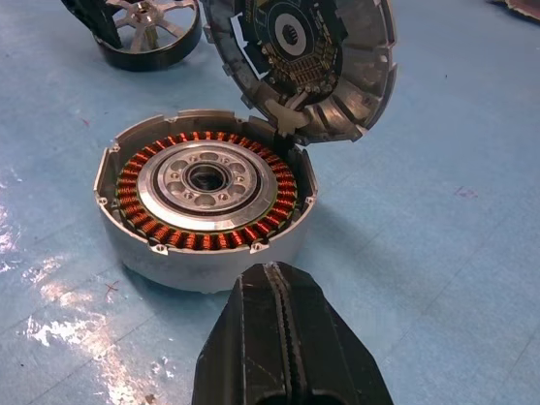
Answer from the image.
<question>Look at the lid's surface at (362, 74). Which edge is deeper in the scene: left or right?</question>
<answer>the left edge</answer>
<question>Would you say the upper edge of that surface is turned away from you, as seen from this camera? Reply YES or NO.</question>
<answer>NO</answer>
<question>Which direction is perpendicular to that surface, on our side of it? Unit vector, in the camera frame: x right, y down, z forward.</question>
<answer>(-0.75, 0.54, -0.37)</answer>
